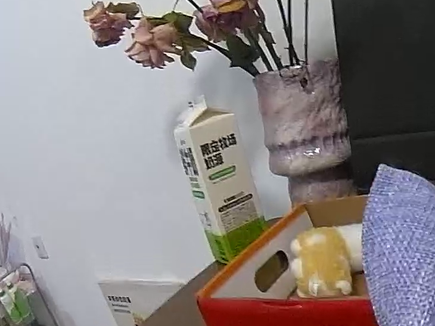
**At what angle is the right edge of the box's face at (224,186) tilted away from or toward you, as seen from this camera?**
22° away

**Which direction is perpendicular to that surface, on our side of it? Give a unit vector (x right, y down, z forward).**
x=0.35, y=0.00, z=-0.94

